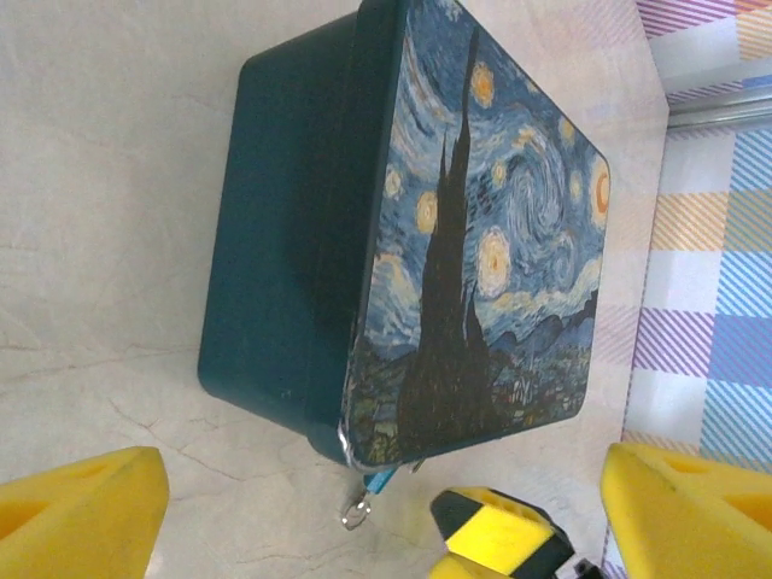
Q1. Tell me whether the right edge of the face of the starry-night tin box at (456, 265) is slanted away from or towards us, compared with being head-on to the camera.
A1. Away from us

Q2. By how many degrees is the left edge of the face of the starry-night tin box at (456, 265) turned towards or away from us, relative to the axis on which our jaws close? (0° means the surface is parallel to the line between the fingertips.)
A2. Towards us by 48 degrees

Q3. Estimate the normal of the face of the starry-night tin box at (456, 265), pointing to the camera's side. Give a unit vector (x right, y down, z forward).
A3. (0.76, 0.08, -0.65)

